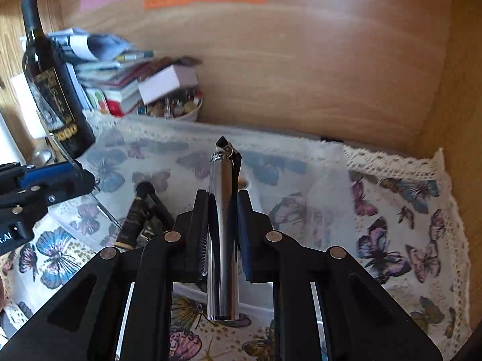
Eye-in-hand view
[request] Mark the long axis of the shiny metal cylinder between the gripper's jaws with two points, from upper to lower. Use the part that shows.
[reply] (x=222, y=153) and (x=223, y=320)
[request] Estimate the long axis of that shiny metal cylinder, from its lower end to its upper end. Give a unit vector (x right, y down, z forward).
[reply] x=-0.05, y=-0.91, z=0.41
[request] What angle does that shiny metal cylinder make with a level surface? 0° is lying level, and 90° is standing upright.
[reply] 17°
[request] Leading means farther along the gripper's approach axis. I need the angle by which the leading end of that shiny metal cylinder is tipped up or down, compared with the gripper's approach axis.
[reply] up by 42°
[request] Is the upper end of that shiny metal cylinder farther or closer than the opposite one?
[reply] farther
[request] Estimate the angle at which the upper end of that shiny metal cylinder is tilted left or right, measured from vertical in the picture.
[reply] 0°
